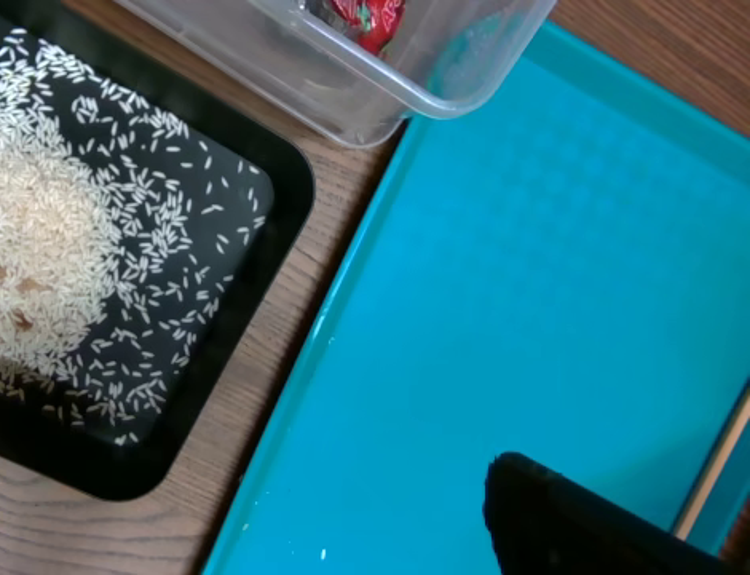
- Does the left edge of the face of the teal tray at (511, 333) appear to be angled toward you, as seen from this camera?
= Yep.
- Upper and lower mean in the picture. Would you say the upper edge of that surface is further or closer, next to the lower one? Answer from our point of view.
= Closer.
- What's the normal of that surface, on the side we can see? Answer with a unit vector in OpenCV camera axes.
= (0.37, 0.13, -0.92)
